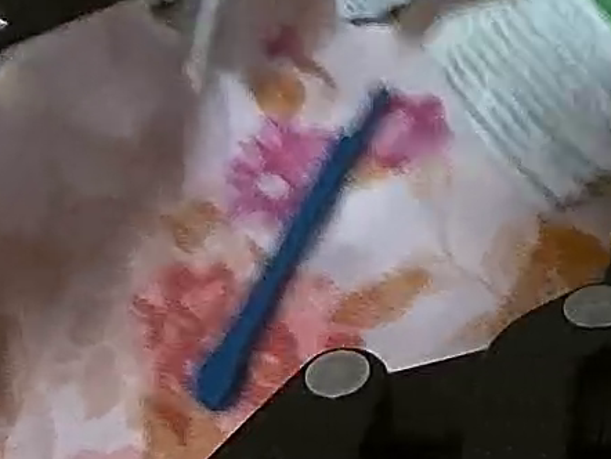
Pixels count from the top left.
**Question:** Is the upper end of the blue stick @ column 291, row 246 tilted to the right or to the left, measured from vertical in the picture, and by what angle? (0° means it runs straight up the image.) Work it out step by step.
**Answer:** Ends: upper column 387, row 88; lower column 205, row 406
Result: Right by 30 deg.

